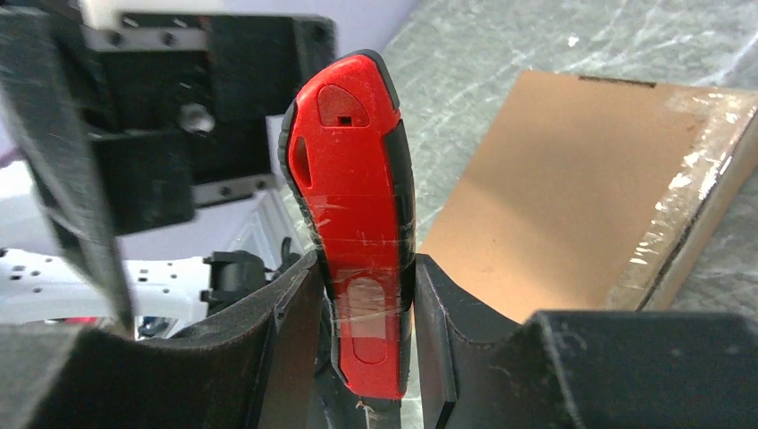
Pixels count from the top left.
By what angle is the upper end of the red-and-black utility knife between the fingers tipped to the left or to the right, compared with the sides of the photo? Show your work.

Ends: upper x=336, y=53; lower x=385, y=401
Result: To the left by 8 degrees.

